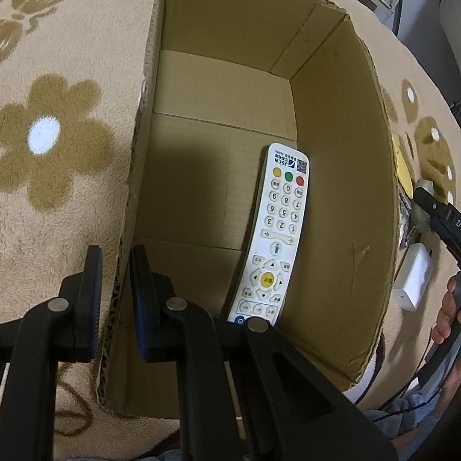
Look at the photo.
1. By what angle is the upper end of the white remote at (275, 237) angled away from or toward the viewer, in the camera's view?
7° away
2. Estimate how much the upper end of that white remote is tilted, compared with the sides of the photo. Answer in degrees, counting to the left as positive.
-12
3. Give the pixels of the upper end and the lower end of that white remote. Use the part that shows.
(288, 144) and (248, 326)
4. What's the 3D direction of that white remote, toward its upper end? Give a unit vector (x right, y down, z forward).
(0.23, -0.97, 0.09)
